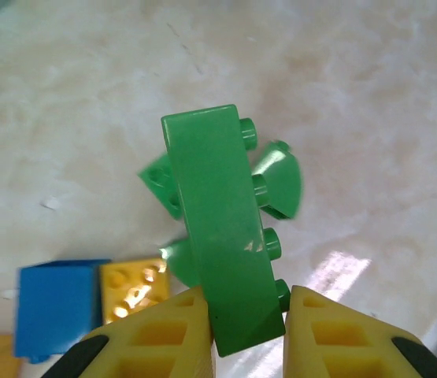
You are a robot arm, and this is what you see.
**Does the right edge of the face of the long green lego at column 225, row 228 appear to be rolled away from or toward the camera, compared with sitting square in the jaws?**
away

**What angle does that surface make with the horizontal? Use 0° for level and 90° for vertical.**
7°

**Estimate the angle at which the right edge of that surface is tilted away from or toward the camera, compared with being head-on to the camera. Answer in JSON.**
{"direction": "away", "degrees": 6}

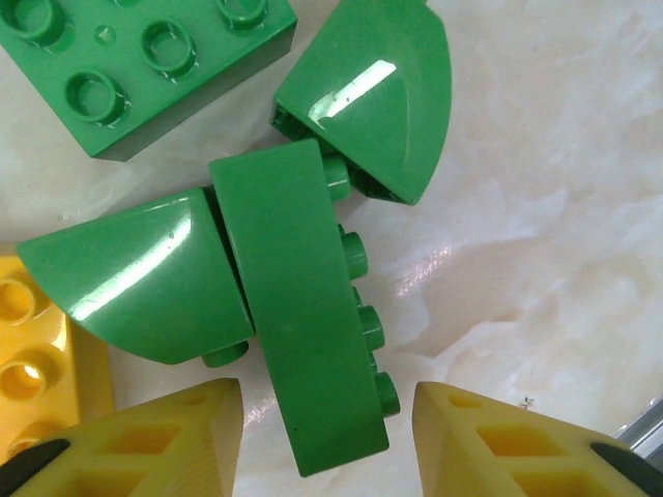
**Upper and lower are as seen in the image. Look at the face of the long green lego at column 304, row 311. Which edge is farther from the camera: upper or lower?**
the lower edge

